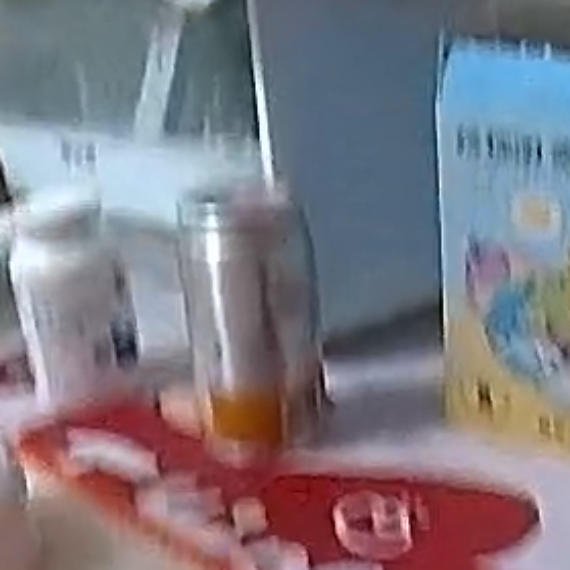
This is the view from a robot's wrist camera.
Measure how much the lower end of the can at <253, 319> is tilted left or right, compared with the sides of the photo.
right by 5°

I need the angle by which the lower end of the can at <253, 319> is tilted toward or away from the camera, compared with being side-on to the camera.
away from the camera by 18°

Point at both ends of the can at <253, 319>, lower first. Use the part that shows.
<266, 456> and <240, 183>

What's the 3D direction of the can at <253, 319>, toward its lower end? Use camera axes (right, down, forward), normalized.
[0.07, 0.96, 0.28]

